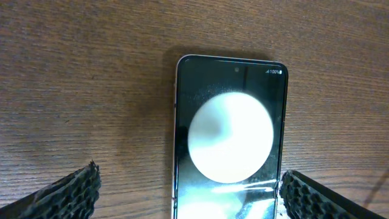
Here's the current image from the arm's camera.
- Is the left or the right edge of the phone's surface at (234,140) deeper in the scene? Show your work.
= Normal (right, down, forward): [0.23, 0.11, -0.97]
Result: The right edge
